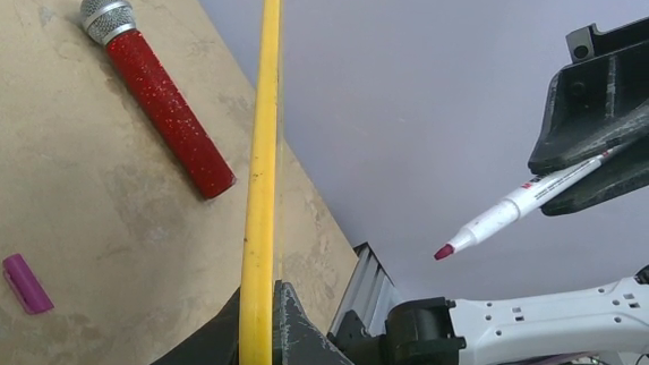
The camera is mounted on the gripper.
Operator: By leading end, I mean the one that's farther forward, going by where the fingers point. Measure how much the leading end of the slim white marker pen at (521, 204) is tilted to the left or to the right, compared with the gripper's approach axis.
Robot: Right by 61°
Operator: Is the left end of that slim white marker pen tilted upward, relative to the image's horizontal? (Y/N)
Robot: N
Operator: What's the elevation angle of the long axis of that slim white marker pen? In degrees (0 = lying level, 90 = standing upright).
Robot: 49°
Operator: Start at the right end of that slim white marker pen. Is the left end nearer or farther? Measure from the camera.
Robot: Nearer
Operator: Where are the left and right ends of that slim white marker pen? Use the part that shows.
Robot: (433, 256) and (625, 141)
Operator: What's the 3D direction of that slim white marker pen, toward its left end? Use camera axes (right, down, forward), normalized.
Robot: (-0.84, 0.42, -0.33)
